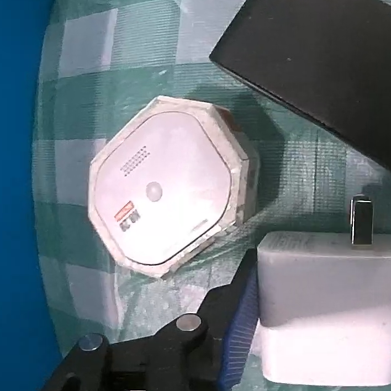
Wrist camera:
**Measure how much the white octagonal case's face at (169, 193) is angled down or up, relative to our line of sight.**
8 degrees down

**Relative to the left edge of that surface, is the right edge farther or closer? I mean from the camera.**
closer

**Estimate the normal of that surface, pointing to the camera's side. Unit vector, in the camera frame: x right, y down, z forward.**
(-0.39, 0.13, -0.91)

